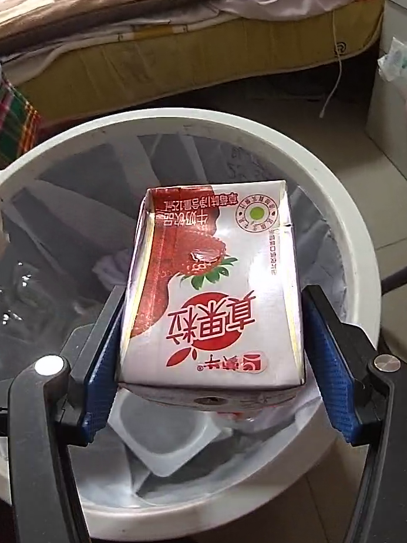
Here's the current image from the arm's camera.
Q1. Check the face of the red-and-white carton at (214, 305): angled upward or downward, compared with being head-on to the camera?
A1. upward

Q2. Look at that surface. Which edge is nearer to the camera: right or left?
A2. the right edge

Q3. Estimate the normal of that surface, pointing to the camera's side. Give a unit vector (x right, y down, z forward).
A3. (-0.18, -0.52, -0.83)

